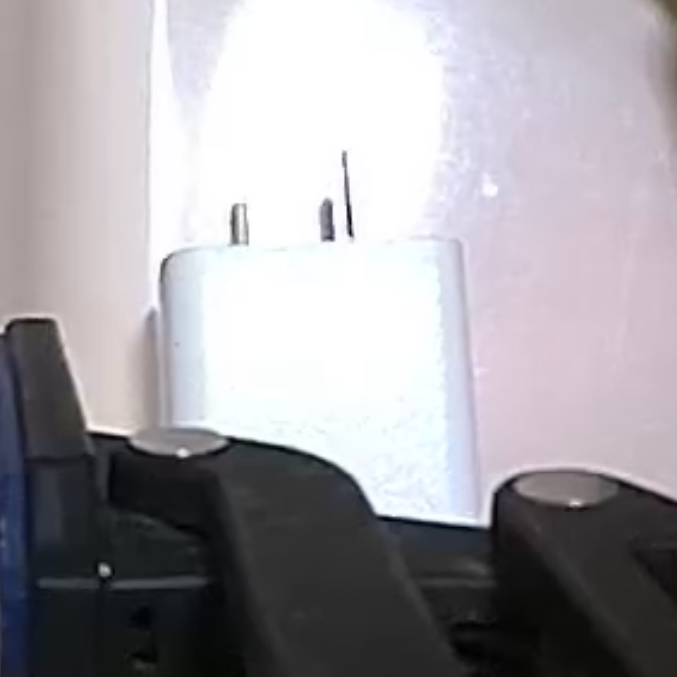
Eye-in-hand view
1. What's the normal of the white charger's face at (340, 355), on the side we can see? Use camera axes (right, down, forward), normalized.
[0.08, -0.40, -0.91]
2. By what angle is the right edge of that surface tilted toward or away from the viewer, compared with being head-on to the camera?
away by 5 degrees
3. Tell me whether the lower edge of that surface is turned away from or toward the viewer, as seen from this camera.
toward
